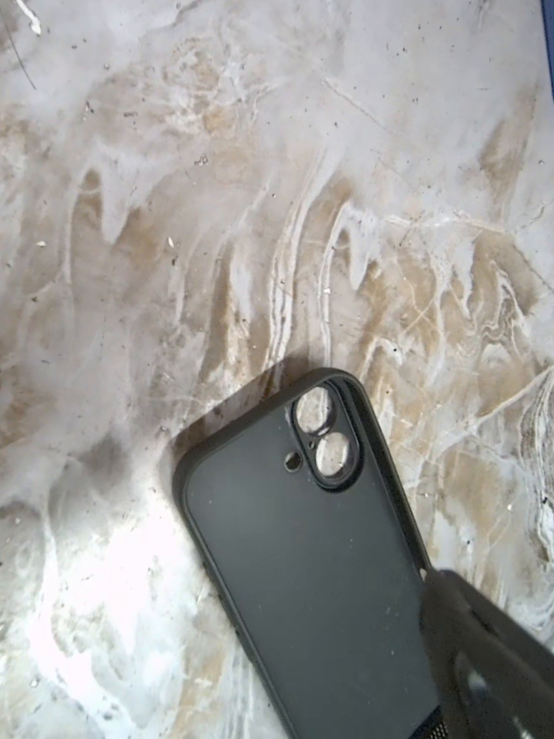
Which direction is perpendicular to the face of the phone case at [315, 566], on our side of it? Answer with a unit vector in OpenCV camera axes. x=0.53, y=0.07, z=-0.85
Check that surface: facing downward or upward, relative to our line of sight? Downward.
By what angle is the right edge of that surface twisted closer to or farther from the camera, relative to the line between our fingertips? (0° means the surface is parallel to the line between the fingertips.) Farther from the camera by 20 degrees.
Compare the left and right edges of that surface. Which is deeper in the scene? The right edge.
